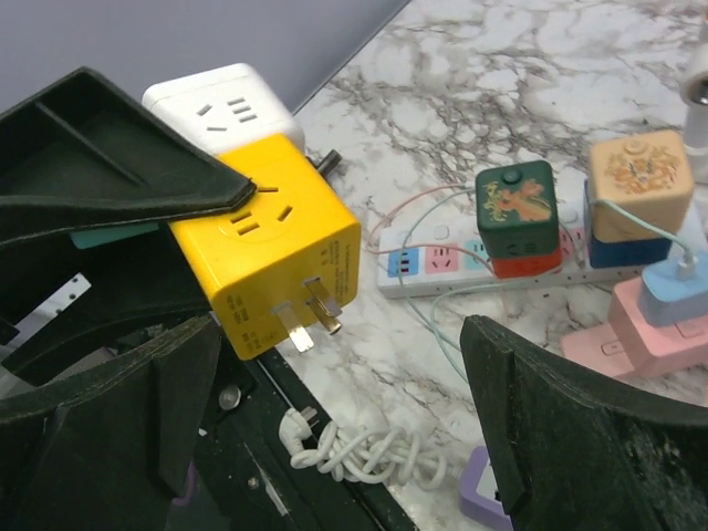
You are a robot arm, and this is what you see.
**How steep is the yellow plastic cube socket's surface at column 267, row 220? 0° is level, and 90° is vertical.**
26 deg.

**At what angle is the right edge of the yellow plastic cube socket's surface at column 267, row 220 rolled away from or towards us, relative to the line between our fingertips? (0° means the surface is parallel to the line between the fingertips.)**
Away from us by 3 deg.

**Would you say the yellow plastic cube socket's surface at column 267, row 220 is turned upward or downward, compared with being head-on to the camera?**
Upward.

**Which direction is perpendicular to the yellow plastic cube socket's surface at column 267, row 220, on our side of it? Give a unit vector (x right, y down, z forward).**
[0.04, -0.55, -0.84]

